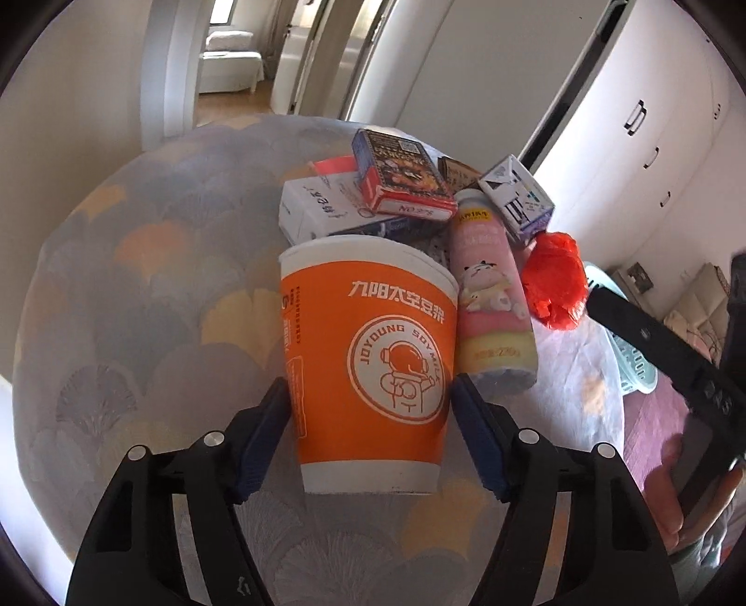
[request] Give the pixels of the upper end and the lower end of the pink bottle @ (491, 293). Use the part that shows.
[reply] (465, 189) and (505, 398)
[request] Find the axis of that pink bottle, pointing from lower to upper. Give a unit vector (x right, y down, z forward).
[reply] [0.10, -0.80, 0.60]
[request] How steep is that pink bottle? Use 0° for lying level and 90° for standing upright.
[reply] 1°
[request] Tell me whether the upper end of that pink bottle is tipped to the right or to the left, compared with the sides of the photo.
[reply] left
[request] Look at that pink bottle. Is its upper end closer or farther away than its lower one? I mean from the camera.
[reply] farther away
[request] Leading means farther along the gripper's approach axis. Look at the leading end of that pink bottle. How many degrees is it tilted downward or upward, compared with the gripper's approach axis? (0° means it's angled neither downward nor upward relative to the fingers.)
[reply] up by 39°
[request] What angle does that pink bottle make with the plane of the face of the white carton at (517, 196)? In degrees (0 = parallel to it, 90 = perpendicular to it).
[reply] 40°
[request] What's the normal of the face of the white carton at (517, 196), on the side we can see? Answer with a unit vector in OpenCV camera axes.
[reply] [-0.53, 0.11, -0.84]
